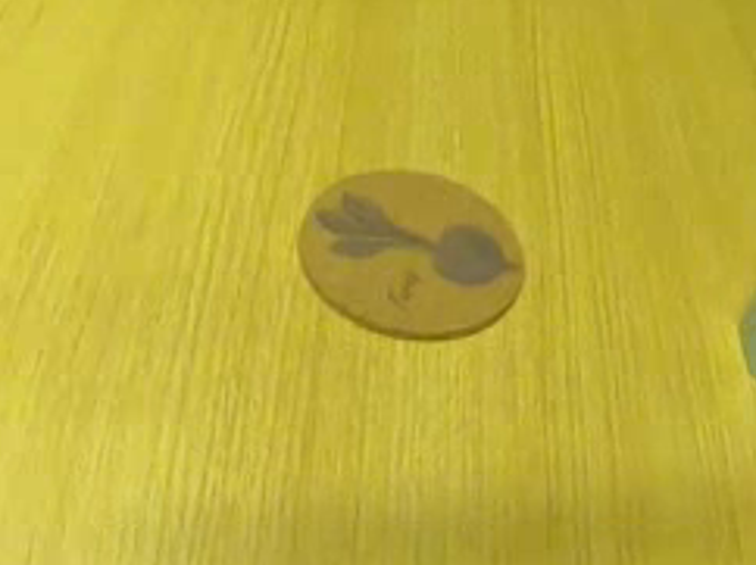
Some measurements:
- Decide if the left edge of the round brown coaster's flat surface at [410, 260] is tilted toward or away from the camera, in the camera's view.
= toward the camera
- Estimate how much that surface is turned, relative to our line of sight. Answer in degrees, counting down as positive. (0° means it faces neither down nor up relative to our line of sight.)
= -43
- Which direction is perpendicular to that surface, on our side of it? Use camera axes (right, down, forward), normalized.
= x=0.12, y=-0.66, z=-0.74
